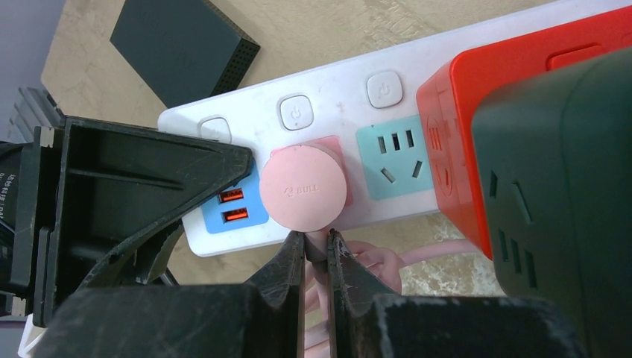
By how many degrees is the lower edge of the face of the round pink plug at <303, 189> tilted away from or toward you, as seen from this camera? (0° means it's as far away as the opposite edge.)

Away by 8 deg.

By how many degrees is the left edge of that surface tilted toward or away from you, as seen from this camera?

Away by 13 deg.

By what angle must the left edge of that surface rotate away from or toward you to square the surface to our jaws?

Turn it toward me by 10 deg.

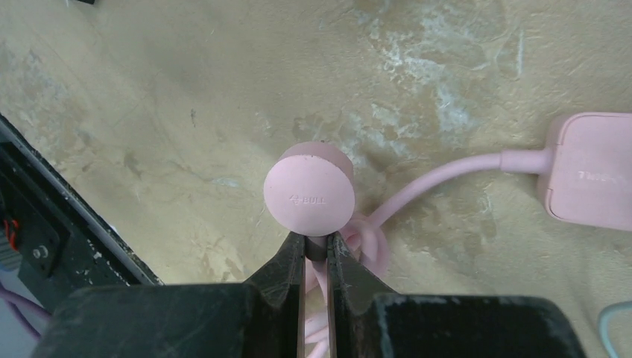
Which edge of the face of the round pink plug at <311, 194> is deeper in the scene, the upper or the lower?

Lower.

